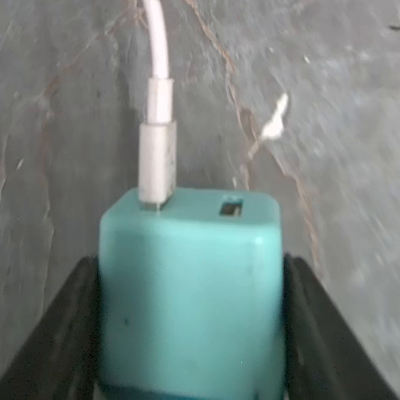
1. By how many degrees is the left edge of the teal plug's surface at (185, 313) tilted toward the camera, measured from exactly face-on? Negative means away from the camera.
-10
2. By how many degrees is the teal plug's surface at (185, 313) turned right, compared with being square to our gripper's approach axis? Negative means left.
-11
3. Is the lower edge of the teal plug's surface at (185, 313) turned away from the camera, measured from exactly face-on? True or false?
True
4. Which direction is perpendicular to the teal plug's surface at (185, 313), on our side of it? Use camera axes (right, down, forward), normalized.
[-0.13, 0.22, -0.97]
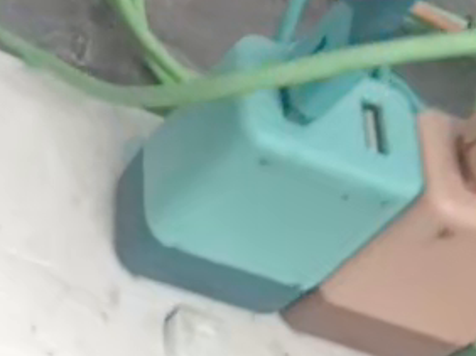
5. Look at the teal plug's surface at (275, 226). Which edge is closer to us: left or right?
The left edge
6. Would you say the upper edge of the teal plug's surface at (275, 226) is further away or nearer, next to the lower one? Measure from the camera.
Nearer
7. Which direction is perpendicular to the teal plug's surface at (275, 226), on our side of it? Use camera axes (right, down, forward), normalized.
[0.09, 0.77, -0.64]
